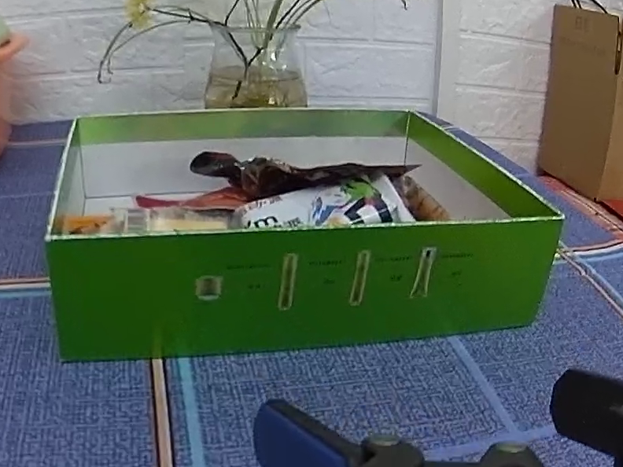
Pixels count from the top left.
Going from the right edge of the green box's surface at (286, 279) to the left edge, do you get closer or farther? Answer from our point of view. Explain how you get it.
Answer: Normal (right, down, forward): x=0.28, y=0.47, z=-0.84
Result: closer
